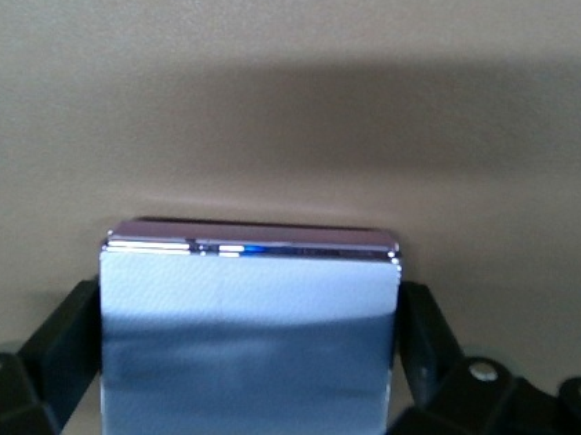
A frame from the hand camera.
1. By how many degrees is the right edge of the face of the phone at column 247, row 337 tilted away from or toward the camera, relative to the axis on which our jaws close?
0 degrees
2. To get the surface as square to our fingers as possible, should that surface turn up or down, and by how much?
0 degrees
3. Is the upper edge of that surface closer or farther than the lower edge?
Closer
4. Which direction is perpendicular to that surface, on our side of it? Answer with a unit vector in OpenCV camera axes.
(0.00, 0.32, -0.95)
